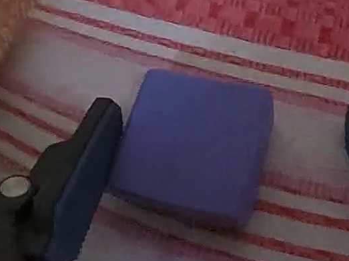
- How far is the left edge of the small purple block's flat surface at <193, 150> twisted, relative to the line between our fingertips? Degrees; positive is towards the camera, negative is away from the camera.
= -3
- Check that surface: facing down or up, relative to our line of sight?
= up
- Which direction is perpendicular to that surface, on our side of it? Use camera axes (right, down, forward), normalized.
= [-0.17, -0.32, -0.93]
